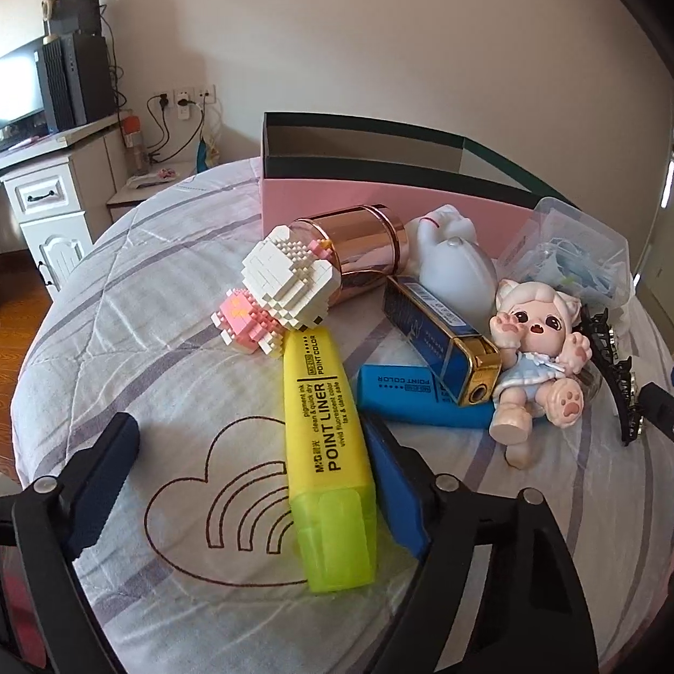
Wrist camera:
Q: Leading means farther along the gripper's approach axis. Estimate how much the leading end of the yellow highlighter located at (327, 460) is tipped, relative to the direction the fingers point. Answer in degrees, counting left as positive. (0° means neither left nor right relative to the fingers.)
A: -2
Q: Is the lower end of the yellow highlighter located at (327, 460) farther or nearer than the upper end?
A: Nearer
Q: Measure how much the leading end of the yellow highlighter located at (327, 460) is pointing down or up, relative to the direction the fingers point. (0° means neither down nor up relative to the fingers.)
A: 30° up
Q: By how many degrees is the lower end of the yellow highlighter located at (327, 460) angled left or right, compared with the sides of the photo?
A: 6° right
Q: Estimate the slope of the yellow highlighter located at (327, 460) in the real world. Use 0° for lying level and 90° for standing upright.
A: 1°
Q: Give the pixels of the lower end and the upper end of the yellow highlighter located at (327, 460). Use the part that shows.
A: (337, 592) and (310, 327)
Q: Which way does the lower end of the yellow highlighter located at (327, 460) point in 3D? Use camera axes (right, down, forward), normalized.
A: x=0.17, y=0.73, z=-0.66
